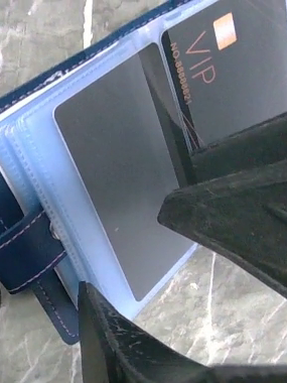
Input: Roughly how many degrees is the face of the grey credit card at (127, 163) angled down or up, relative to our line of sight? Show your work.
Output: Normal (right, down, forward): [0.72, 0.12, -0.69]
Result: down by 5 deg
